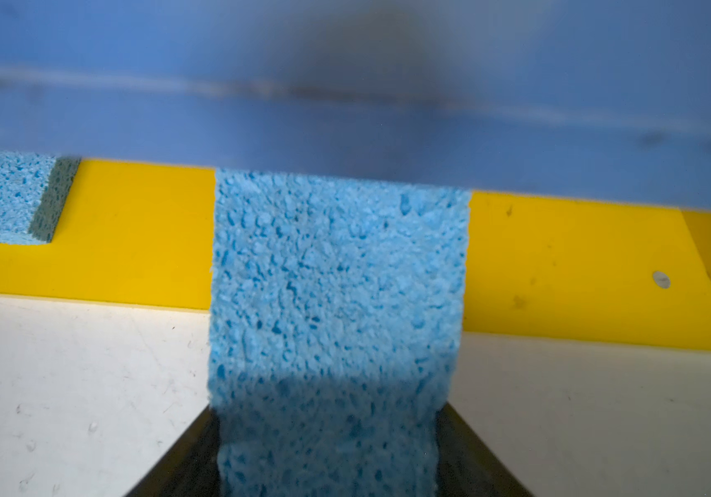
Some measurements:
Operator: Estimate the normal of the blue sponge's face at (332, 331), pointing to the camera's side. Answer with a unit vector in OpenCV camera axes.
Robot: [0.14, -0.06, -0.99]
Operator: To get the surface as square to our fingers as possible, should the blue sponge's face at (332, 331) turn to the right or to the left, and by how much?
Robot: Turn it to the left by 2°.
